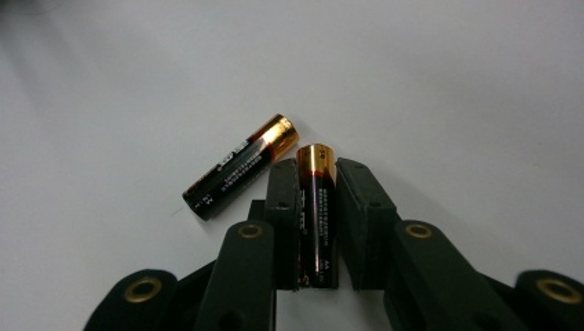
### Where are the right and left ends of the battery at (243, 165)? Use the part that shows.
(291, 123) and (193, 209)

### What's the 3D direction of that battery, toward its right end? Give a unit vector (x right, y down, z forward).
x=0.71, y=-0.66, z=0.24

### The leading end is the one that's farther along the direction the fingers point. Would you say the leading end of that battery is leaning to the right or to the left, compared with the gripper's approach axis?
to the right

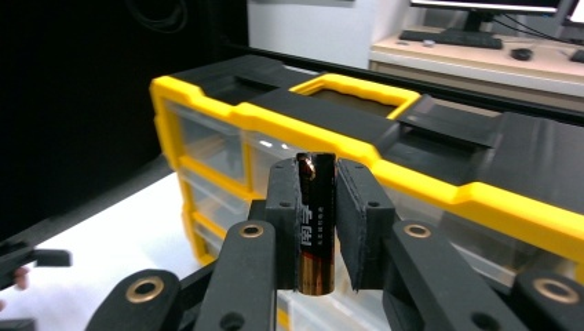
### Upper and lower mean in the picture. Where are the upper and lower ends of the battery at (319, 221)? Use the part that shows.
(319, 153) and (319, 294)

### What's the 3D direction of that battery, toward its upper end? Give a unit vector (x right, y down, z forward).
x=0.00, y=-1.00, z=0.03

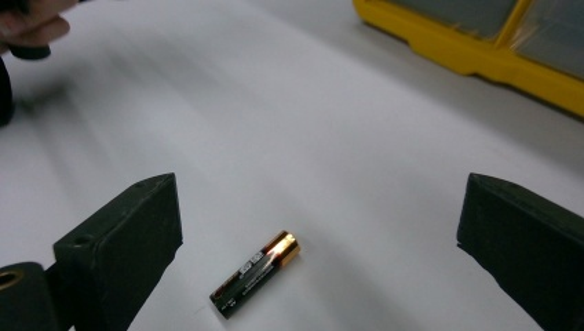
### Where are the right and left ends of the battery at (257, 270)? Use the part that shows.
(294, 237) and (215, 307)

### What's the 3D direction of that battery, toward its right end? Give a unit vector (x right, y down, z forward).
x=0.72, y=-0.54, z=0.44

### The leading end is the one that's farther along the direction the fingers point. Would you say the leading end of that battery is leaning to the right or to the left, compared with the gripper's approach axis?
to the right

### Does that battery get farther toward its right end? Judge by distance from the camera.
yes

